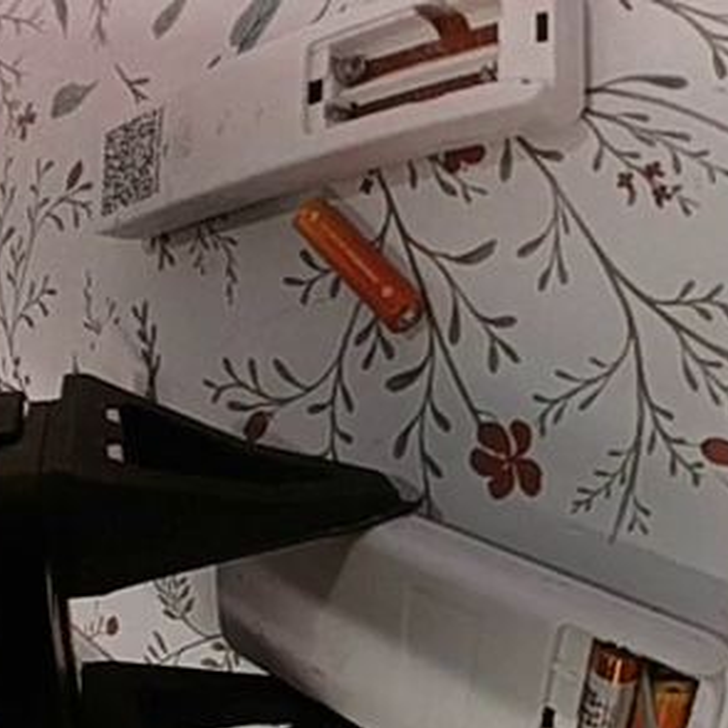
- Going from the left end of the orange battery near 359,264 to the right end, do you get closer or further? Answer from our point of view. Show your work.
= Ends: right 416,321; left 302,207
Axis, left to right (right, down, forward): [0.59, 0.63, -0.50]
Result: Closer
